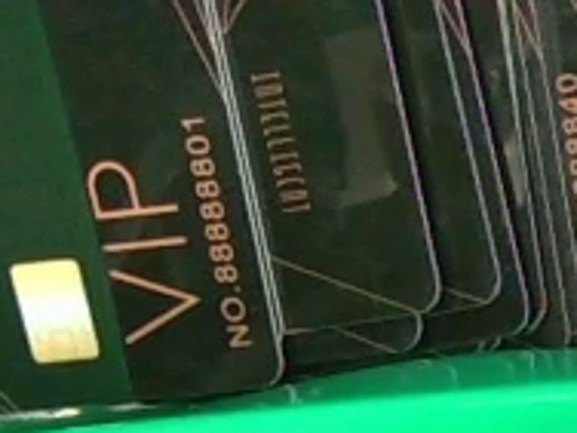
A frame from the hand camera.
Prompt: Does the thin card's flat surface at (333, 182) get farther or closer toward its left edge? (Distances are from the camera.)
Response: farther

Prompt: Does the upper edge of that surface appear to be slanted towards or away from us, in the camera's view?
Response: away from us

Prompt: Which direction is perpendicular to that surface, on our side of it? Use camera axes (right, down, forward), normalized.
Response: (-0.26, -0.13, -0.96)

